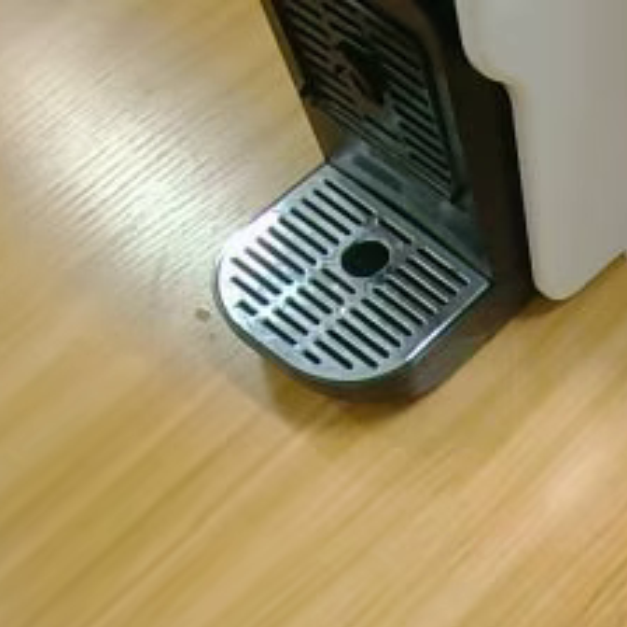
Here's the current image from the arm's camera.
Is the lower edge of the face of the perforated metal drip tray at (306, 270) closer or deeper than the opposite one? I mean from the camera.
closer
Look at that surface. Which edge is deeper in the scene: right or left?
left
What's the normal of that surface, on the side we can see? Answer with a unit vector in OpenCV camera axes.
x=-0.25, y=-0.62, z=-0.75
